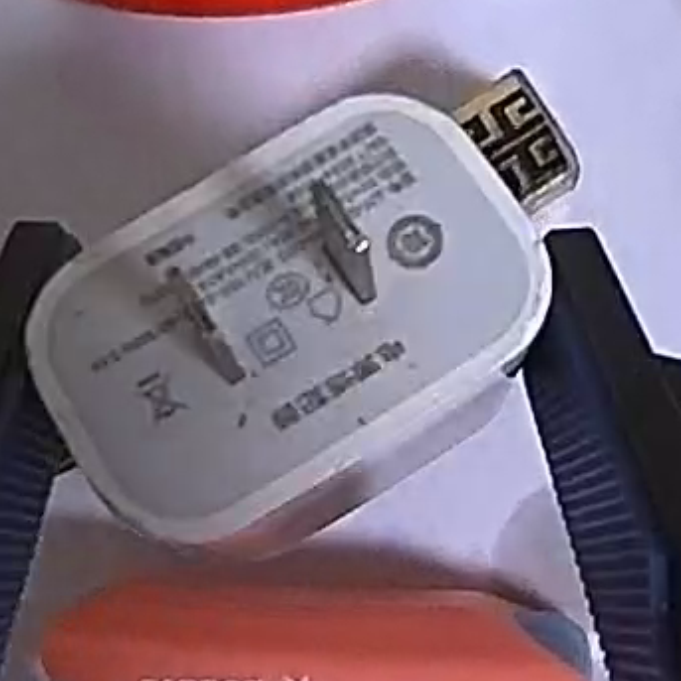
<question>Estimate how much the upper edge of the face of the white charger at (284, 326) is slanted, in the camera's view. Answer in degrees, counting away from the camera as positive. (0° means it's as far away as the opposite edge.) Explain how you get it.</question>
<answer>Normal (right, down, forward): (0.05, -0.10, -0.99)
Result: 6</answer>
